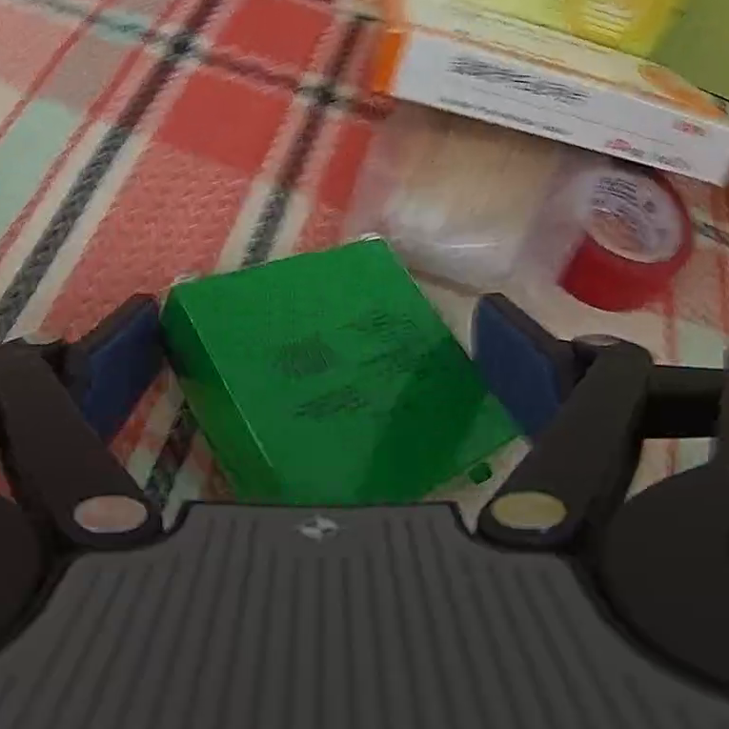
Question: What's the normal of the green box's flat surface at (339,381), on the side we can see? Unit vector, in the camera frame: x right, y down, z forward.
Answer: x=0.29, y=-0.46, z=-0.84

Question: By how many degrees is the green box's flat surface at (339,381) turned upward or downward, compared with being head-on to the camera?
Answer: up by 27°

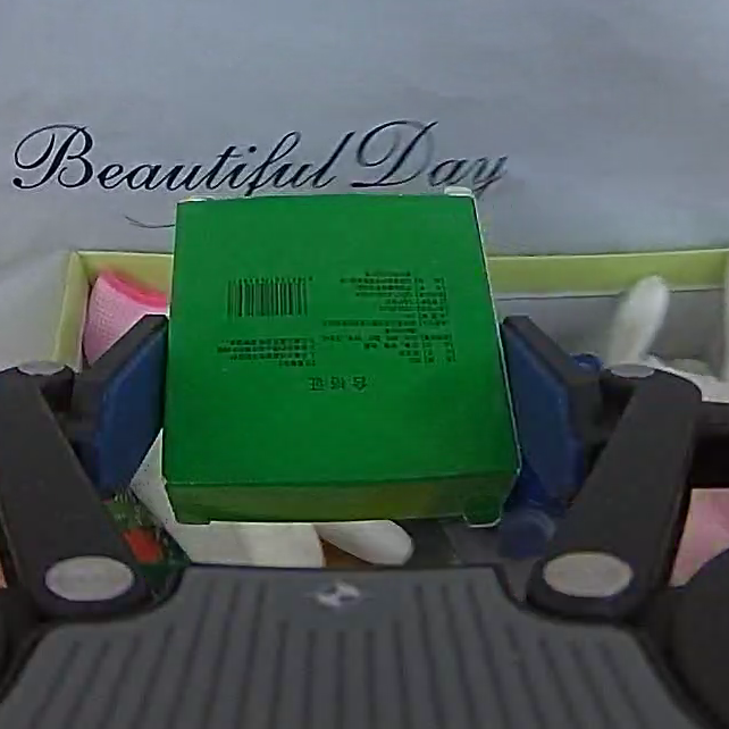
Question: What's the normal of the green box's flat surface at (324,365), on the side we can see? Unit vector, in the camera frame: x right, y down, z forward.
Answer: x=0.03, y=-0.42, z=-0.91

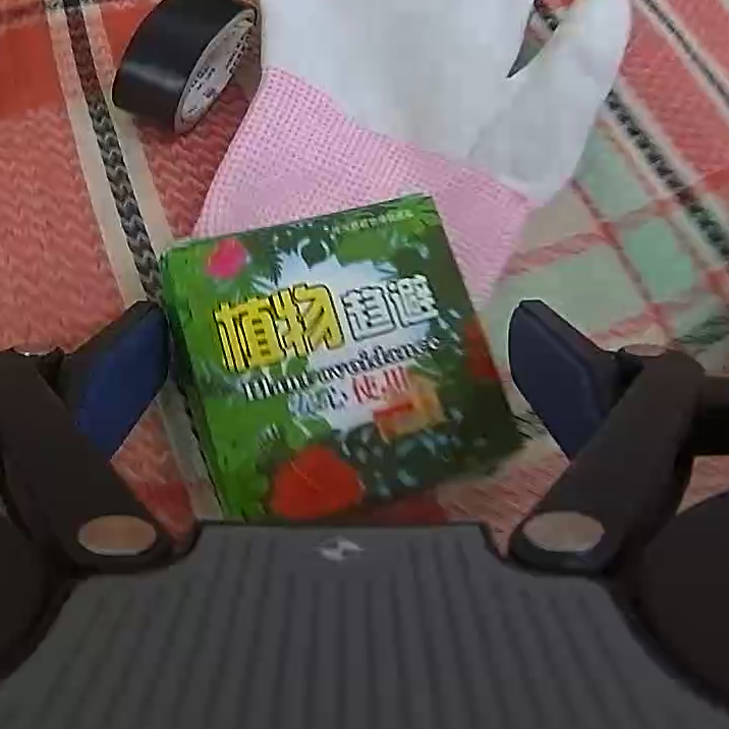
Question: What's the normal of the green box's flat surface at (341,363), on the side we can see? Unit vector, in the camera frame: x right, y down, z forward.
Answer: x=0.18, y=-0.20, z=-0.96

